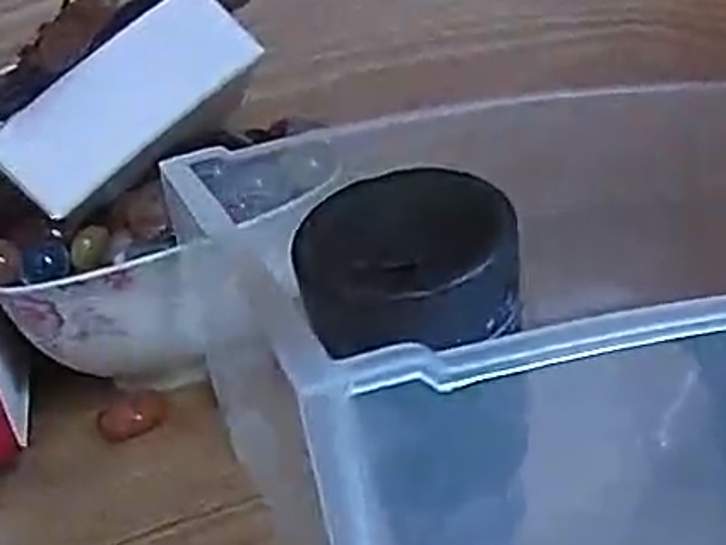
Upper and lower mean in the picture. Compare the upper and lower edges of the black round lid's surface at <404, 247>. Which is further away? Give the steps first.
Normal (right, down, forward): [-0.13, -0.70, -0.71]
Result: Upper
